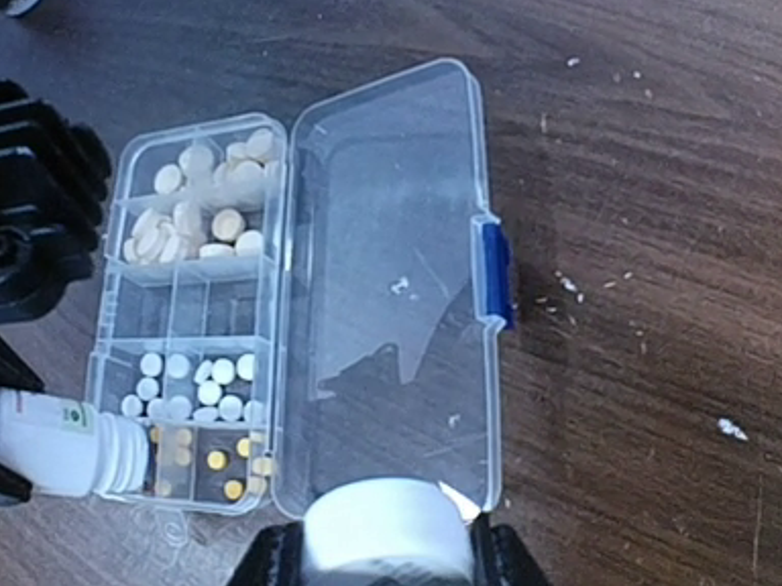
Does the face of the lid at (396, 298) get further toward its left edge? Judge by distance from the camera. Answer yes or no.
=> Yes.
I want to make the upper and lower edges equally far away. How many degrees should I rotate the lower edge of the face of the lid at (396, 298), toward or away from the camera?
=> Turn it 16 degrees away from the camera.
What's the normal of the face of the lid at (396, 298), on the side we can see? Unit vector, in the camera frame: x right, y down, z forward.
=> (-0.30, -0.27, -0.92)
